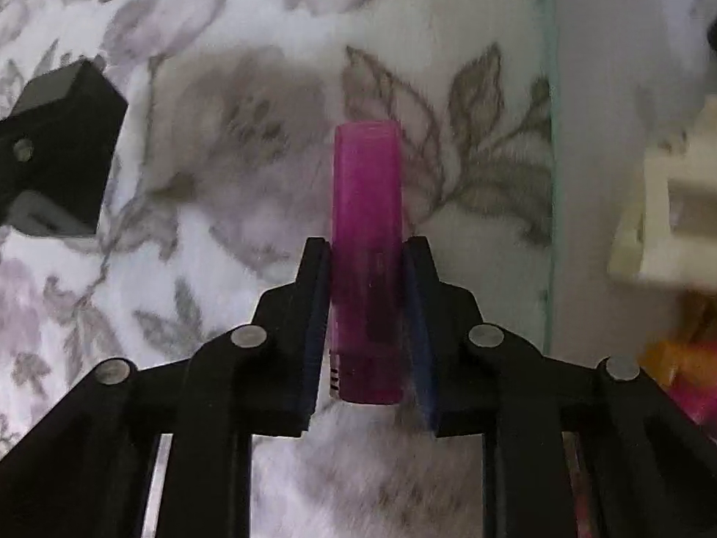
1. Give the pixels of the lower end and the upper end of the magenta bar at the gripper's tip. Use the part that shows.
(370, 404) and (362, 122)
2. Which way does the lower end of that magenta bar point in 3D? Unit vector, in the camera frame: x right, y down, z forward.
[0.03, 1.00, -0.01]
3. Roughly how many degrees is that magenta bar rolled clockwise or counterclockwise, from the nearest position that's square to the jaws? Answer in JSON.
{"direction": "counterclockwise", "degrees": 2}
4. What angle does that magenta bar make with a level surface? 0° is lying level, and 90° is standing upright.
1°
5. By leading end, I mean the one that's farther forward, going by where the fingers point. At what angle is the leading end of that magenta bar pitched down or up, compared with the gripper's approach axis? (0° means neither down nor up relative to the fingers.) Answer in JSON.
{"direction": "up", "degrees": 57}
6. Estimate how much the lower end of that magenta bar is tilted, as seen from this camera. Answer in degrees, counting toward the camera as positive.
1
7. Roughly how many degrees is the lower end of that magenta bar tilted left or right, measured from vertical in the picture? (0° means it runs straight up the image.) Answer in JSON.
{"direction": "right", "degrees": 2}
